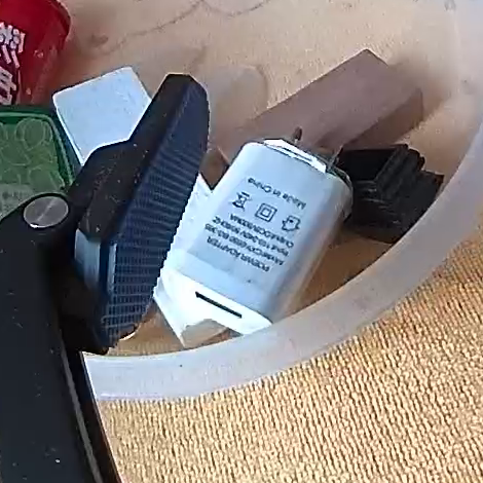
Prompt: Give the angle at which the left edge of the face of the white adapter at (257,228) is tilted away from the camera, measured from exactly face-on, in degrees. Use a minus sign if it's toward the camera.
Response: 3

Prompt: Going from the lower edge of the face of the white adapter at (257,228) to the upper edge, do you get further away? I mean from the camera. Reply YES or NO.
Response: YES

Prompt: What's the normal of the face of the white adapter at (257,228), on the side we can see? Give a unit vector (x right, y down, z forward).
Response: x=-0.07, y=-0.44, z=-0.90

